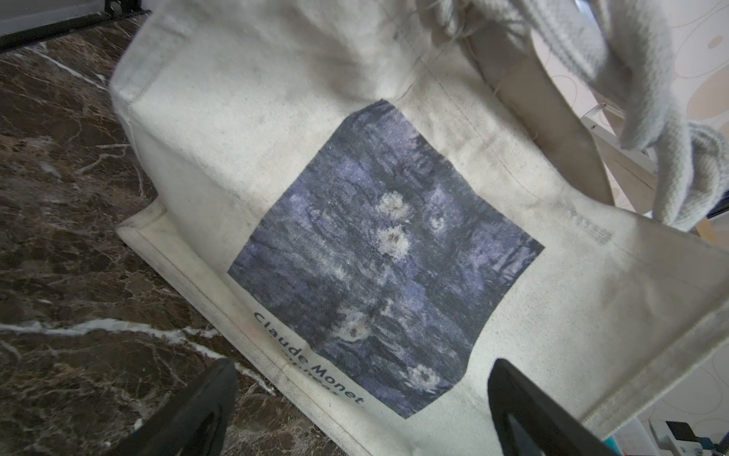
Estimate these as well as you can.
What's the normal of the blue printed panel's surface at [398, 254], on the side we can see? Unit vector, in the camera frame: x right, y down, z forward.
x=0.01, y=0.10, z=-0.99
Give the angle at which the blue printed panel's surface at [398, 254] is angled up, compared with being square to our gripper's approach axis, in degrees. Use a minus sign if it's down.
21
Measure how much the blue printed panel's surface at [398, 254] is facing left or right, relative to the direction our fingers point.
Left by 1°
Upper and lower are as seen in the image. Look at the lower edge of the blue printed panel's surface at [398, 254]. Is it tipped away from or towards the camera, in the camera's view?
Away from the camera
